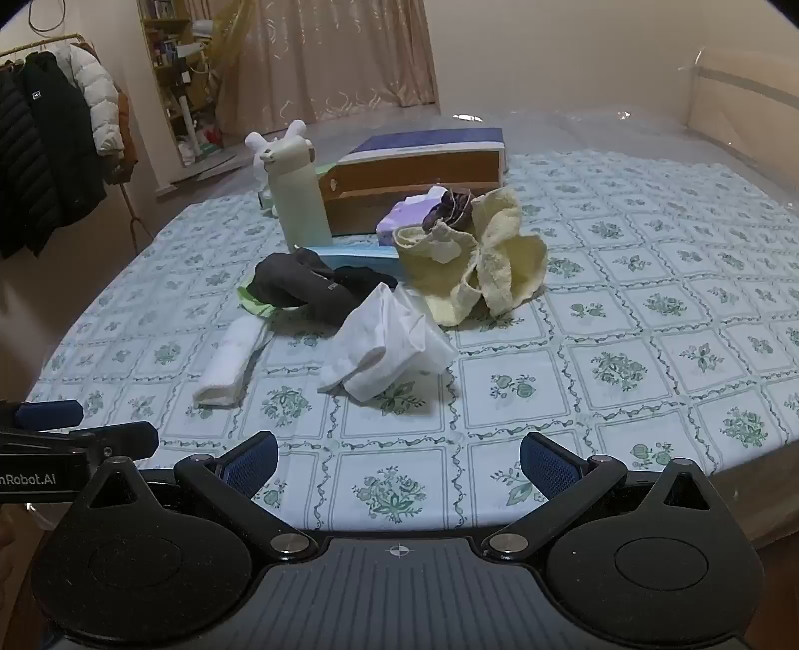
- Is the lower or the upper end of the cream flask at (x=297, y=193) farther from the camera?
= Lower.
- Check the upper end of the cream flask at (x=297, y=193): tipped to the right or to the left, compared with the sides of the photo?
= Left.
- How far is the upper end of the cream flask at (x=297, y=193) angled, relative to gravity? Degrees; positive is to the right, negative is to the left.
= 3
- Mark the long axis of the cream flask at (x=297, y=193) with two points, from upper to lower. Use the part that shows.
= (x=283, y=136) and (x=312, y=250)
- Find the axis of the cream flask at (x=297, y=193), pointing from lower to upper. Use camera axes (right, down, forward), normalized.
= (-0.12, -0.79, -0.61)
